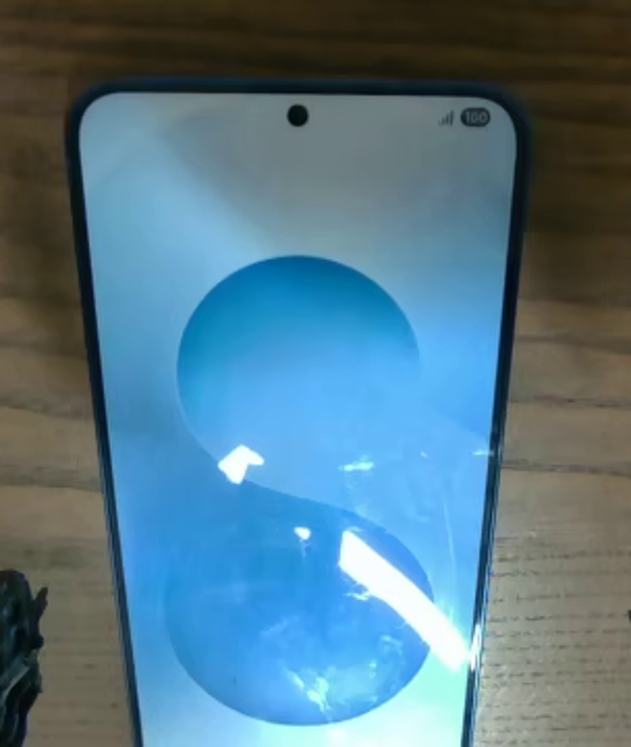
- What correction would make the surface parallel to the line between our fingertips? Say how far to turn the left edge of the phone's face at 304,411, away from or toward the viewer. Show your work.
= Normal (right, down, forward): (-0.02, 0.32, -0.95)
Line between the fingertips: (1.00, 0.01, -0.04)
Result: Turn it 1 degree away from the viewer.
